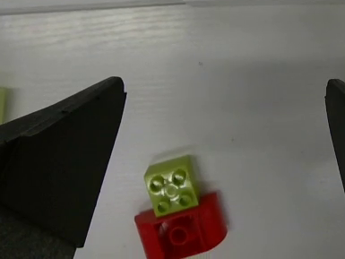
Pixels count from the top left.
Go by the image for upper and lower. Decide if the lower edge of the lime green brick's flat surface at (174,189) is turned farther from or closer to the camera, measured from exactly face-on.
farther

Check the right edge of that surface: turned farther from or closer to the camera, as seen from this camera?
closer

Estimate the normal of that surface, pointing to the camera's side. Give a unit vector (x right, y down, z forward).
x=-0.17, y=0.16, z=-0.97

